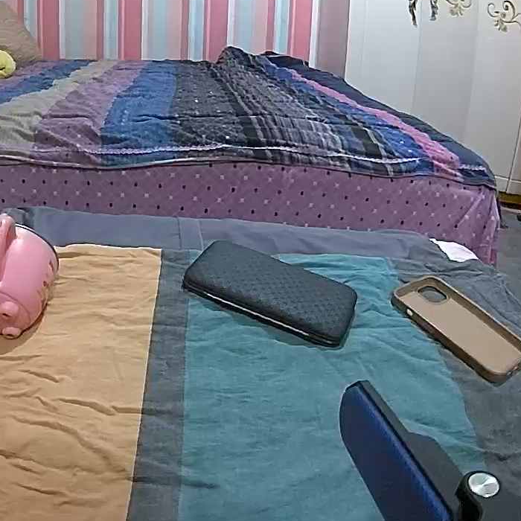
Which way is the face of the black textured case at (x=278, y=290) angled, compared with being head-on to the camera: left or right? right
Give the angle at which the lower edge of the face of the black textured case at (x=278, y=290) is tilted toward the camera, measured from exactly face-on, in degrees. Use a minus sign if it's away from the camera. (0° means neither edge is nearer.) 50
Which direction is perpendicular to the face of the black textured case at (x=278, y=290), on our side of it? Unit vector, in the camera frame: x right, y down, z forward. x=0.19, y=-0.79, z=-0.58
